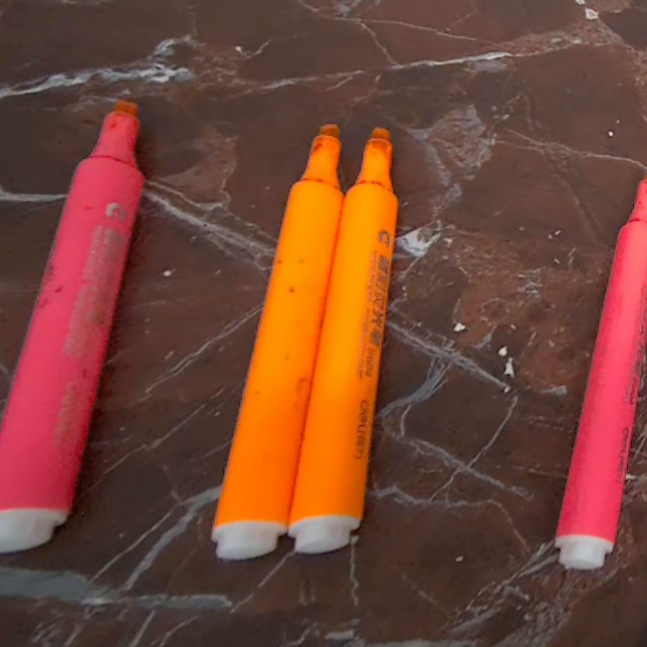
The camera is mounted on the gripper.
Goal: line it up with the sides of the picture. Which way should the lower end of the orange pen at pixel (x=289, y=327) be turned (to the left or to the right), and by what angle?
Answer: Turn it right by 11 degrees
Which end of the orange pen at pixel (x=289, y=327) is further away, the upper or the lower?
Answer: Upper
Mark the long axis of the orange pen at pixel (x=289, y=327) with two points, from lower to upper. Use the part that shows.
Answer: (x=245, y=558) and (x=329, y=124)
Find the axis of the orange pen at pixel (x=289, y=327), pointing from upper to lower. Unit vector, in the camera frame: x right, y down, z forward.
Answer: [-0.09, 0.91, -0.41]
